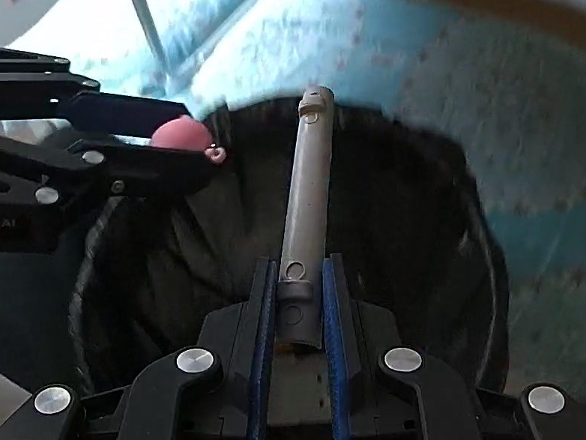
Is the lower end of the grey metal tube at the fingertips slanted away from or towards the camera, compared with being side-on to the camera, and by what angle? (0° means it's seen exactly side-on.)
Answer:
37 degrees towards
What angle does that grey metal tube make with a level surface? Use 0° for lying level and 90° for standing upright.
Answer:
8 degrees
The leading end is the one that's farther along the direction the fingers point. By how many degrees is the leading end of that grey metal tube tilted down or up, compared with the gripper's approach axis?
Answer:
34 degrees up
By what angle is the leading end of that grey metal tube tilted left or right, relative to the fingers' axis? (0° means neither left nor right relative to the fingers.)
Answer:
6 degrees right
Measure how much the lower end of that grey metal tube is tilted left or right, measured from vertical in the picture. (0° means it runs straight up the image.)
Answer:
6 degrees left
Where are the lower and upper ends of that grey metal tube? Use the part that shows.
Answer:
<292, 346> and <320, 86>
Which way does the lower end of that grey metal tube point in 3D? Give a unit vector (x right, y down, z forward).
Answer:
x=-0.11, y=0.83, z=-0.55
